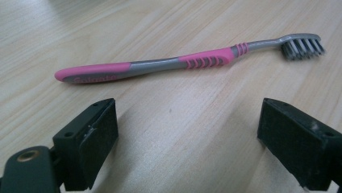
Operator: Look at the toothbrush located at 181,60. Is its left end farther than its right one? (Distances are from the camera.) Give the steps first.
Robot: Ends: left 56,82; right 325,36
Axis, right to left (right, down, forward): x=-0.97, y=0.19, z=-0.11
Result: no
